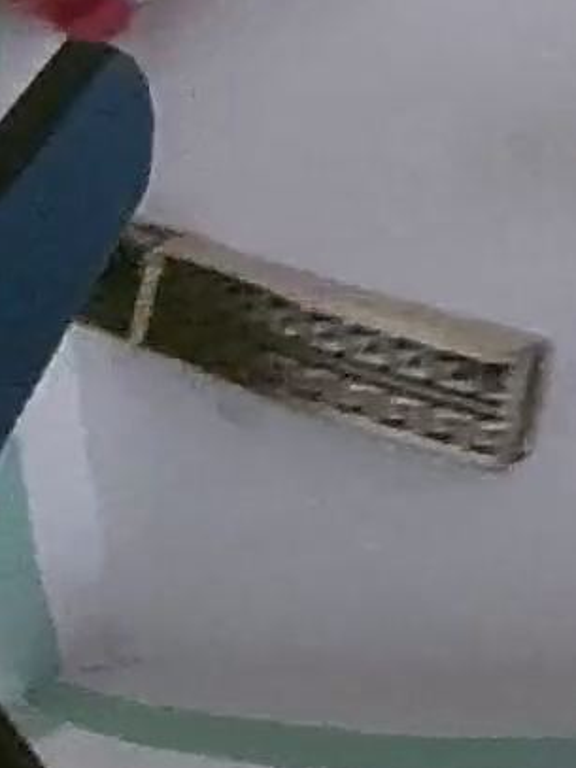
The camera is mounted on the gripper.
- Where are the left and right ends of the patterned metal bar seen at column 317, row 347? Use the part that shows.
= column 99, row 265 and column 540, row 411
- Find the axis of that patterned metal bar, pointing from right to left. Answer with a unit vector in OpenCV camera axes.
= (-0.87, -0.30, 0.39)
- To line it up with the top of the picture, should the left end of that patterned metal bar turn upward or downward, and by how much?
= turn it 18° downward
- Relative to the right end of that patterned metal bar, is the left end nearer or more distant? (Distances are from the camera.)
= more distant
